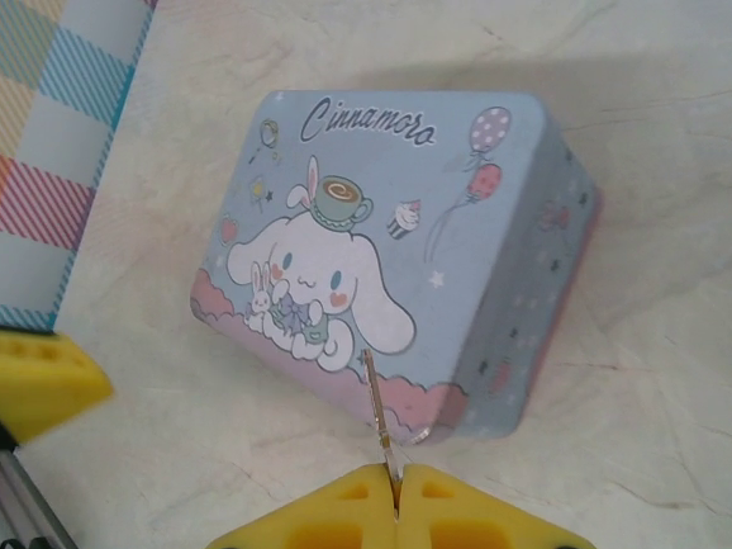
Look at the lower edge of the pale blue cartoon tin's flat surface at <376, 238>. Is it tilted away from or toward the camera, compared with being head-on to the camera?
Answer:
toward
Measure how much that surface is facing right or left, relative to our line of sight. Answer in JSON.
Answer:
{"direction": "left", "degrees": 41}
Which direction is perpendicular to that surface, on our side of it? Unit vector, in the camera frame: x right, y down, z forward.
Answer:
[-0.64, -0.25, -0.73]
